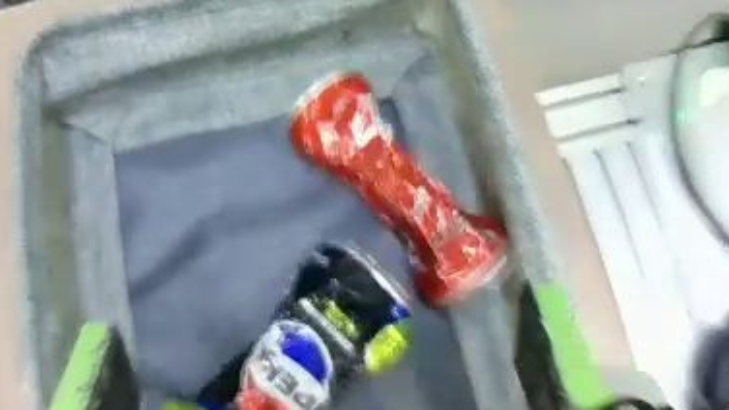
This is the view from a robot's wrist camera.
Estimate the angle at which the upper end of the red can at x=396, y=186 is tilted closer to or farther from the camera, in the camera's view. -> 11 degrees farther from the camera.
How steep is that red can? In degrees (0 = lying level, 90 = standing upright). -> 1 degree.
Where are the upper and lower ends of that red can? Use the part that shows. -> x=308, y=91 and x=484, y=283
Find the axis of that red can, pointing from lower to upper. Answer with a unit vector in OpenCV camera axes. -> (-0.65, -0.73, 0.20)
